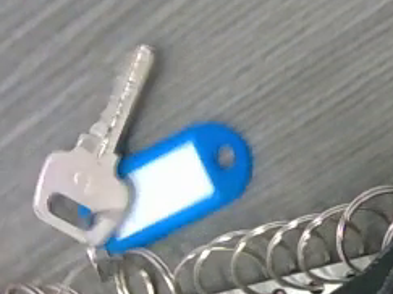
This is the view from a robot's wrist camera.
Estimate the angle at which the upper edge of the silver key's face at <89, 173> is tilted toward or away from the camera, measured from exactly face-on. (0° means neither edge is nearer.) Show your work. Normal (right, down, forward): (-0.55, 0.02, -0.83)
Result: 4° toward the camera
